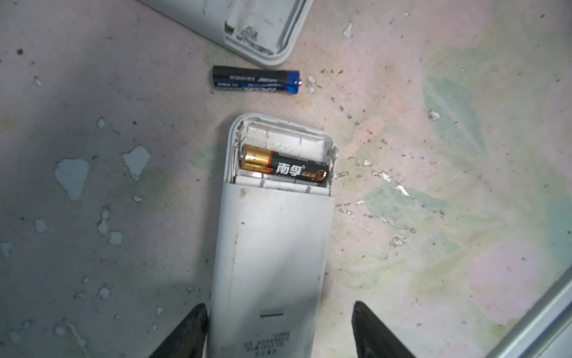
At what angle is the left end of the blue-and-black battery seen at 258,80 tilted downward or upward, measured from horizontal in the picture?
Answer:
up by 3 deg
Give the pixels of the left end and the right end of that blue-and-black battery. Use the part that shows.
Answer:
212,78 and 301,82
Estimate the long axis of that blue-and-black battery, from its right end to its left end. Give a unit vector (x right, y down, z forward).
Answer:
x=-1.00, y=-0.02, z=-0.09
